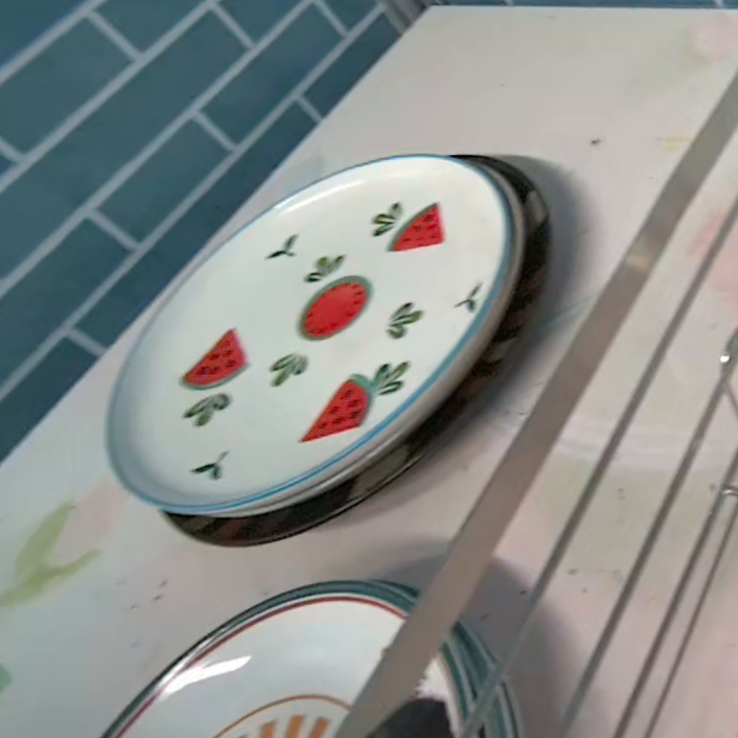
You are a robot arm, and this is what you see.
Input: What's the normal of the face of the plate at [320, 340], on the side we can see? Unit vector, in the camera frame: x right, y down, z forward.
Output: [-0.57, -0.56, -0.60]
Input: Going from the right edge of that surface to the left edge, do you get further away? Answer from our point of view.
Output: Yep.
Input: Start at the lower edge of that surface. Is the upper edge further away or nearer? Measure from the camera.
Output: Further away.
